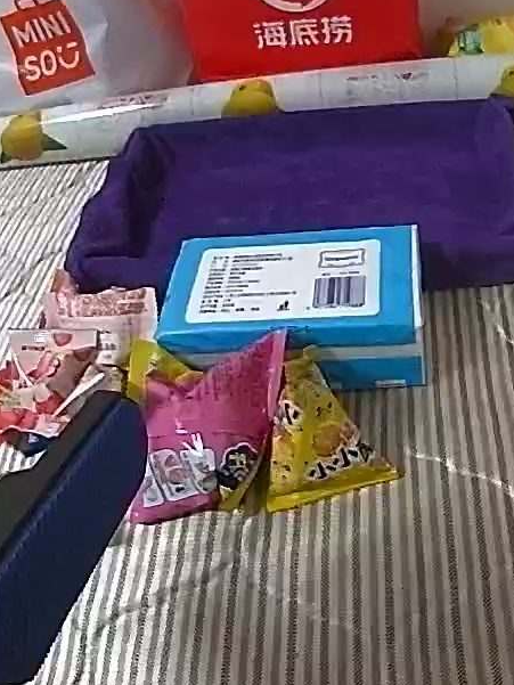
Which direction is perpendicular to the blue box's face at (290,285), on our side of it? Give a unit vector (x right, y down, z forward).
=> (-0.22, -0.64, -0.73)
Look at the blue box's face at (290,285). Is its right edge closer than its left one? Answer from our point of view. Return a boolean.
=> true
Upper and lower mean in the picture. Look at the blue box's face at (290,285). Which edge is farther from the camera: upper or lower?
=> the upper edge
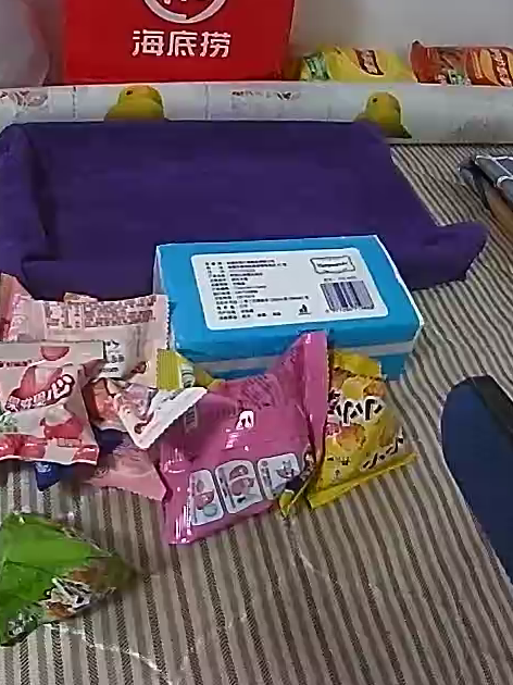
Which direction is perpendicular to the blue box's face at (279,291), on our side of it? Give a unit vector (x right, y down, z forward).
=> (0.16, -0.65, -0.74)
